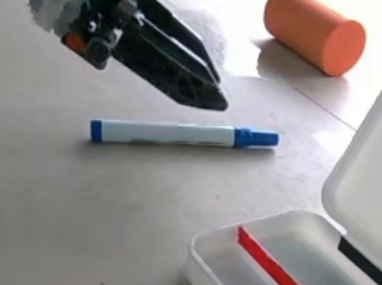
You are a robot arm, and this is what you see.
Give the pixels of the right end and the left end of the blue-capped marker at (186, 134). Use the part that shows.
(278, 140) and (91, 129)
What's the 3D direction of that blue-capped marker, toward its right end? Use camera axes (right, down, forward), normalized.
(0.98, 0.04, 0.20)
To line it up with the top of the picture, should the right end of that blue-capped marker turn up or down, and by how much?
Turn it up by 3°.
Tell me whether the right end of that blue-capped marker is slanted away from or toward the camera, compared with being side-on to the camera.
Away.
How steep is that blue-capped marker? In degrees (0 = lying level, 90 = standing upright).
4°.
